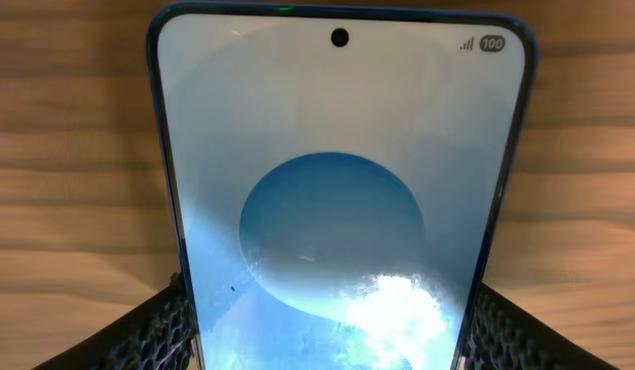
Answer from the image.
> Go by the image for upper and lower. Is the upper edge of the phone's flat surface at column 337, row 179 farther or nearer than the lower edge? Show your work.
Normal (right, down, forward): x=-0.05, y=0.38, z=-0.92
Result: nearer
